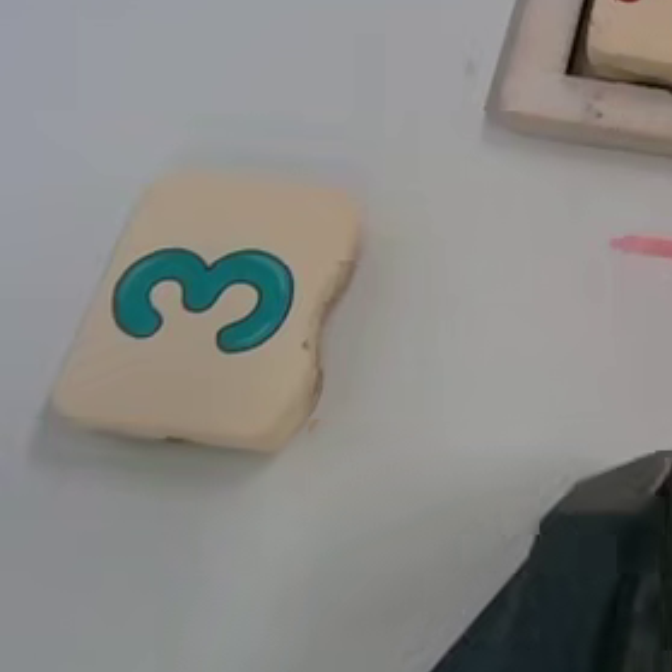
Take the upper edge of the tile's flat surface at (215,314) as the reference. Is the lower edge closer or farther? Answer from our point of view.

closer

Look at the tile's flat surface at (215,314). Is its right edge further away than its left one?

nope

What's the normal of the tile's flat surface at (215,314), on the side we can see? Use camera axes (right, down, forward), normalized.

x=-0.27, y=-0.43, z=-0.86

